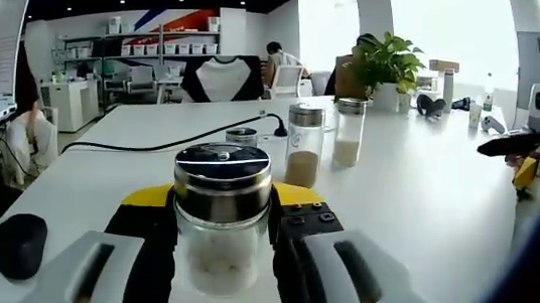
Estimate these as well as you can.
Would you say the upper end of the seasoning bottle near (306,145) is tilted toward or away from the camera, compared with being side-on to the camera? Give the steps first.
Ends: upper (310,103); lower (299,186)
Axis, lower to upper (right, down, forward): x=0.07, y=-0.93, z=-0.35
Result: Toward
